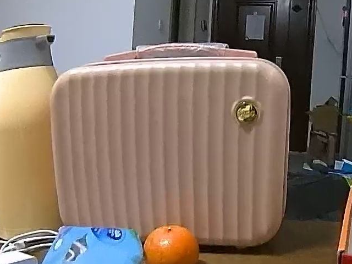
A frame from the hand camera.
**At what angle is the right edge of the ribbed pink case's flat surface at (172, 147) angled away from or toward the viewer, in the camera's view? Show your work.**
Normal (right, down, forward): [-0.24, 0.14, -0.96]
Result: 14 deg toward the viewer.

